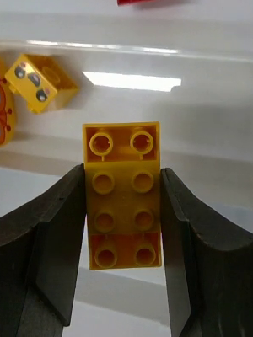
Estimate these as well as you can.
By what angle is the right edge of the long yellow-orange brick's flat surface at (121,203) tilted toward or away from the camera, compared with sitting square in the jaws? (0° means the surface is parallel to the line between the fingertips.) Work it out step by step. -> Normal (right, down, forward): (-0.04, 0.18, -0.98)
Line between the fingertips: (1.00, 0.01, -0.04)
Result: 0 deg
